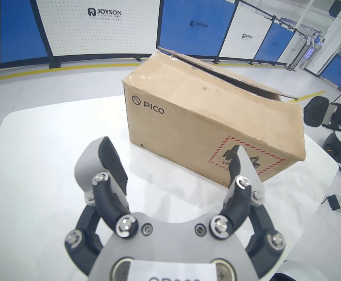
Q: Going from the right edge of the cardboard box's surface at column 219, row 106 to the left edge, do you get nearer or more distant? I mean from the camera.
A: Nearer.
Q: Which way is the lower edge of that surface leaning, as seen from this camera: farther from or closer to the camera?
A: Closer.
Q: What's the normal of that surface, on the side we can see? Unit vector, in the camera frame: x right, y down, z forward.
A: [0.11, -0.52, -0.85]
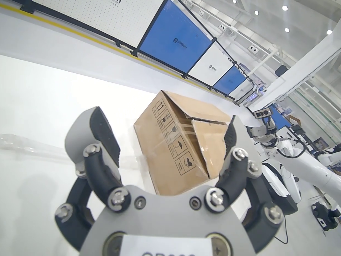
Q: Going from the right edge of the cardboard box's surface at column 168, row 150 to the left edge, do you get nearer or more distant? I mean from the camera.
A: More distant.
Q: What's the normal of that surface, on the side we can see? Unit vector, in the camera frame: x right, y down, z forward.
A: [-0.69, -0.01, -0.73]
